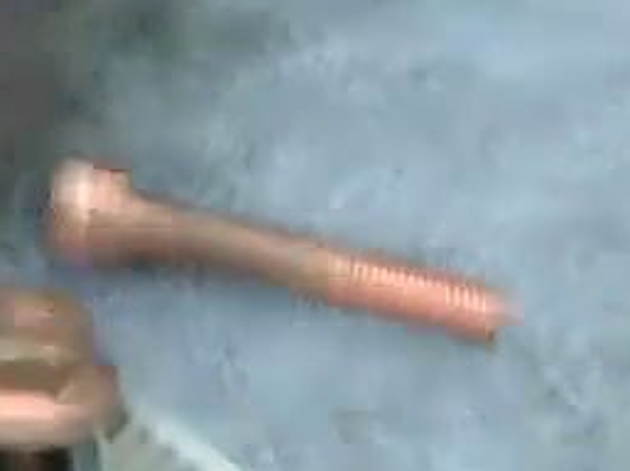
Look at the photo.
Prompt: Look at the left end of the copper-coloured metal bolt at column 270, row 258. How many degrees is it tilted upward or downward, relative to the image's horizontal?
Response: 13 deg up

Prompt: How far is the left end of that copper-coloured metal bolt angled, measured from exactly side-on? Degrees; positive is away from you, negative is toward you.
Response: -8

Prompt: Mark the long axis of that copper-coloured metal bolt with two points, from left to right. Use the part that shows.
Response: column 47, row 205 and column 514, row 315

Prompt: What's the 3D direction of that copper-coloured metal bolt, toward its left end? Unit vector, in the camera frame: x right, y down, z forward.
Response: x=-0.96, y=-0.23, z=-0.16

